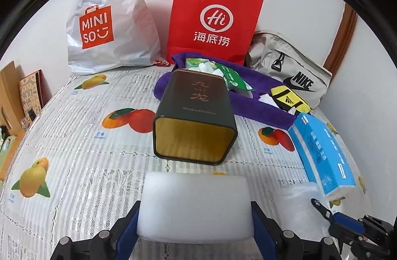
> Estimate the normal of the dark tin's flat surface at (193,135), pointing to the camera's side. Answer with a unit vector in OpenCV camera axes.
x=-0.03, y=0.68, z=-0.74
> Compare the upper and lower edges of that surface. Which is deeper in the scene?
Lower.
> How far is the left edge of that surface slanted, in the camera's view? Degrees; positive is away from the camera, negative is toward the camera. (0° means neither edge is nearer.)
4
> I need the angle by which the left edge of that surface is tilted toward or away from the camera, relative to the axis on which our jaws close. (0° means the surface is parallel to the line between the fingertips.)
Away by 2°.
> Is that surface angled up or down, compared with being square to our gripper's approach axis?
Down.
